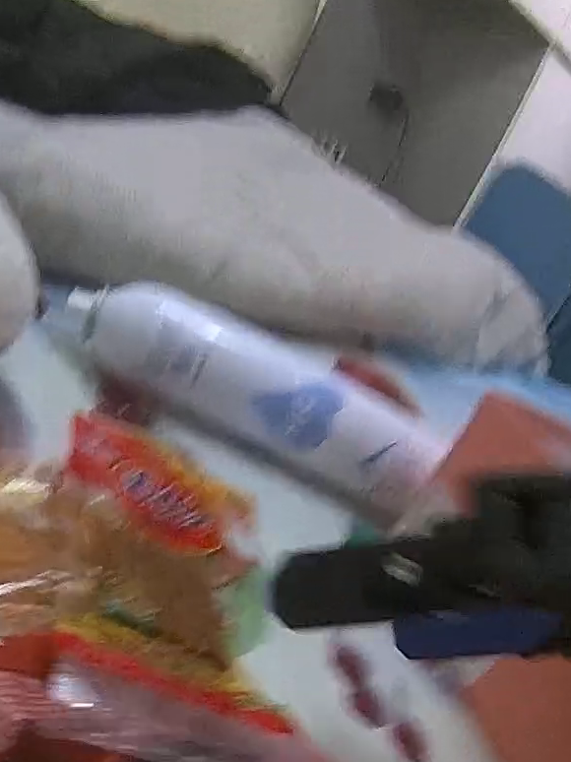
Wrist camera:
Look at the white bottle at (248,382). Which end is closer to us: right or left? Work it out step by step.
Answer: Ends: right (430,485); left (57,295)
Axis, left to right (right, down, forward): [0.87, 0.44, 0.21]
Result: left
